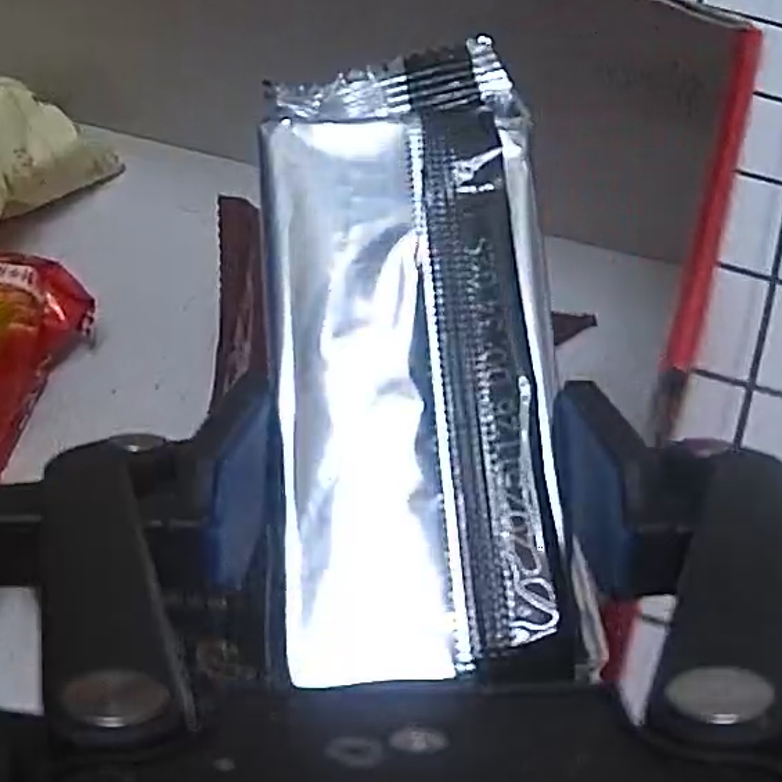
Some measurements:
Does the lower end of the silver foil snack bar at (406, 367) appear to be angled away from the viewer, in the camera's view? no
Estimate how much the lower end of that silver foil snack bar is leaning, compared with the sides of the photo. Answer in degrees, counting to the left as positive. -5
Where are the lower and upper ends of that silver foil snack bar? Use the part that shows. (436, 689) and (378, 43)
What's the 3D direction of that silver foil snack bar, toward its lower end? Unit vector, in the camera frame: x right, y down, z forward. x=0.08, y=0.93, z=-0.35
